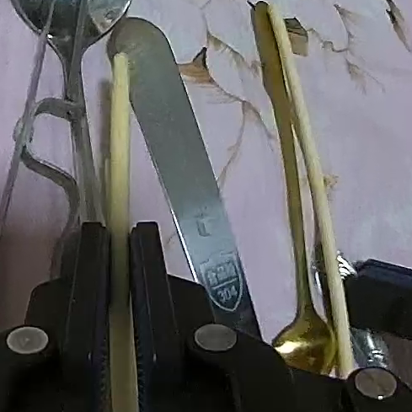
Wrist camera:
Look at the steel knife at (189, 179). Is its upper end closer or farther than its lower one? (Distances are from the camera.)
farther
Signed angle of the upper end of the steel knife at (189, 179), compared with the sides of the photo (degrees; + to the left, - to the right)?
18
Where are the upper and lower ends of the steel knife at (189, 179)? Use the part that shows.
(132, 15) and (241, 342)
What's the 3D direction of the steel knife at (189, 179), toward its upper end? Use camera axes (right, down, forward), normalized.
x=-0.32, y=-0.94, z=0.11
